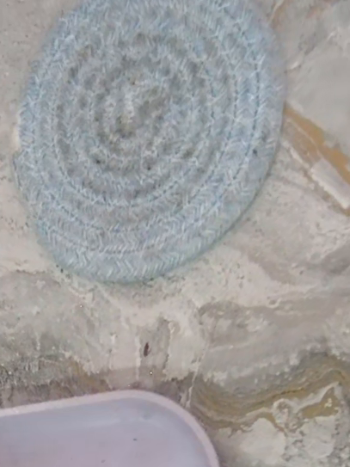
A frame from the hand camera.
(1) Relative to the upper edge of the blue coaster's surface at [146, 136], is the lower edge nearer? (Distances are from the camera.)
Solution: Yes
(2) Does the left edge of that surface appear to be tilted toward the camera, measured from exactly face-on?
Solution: No
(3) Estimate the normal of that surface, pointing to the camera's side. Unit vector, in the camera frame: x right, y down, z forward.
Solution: (-0.16, -0.39, -0.91)
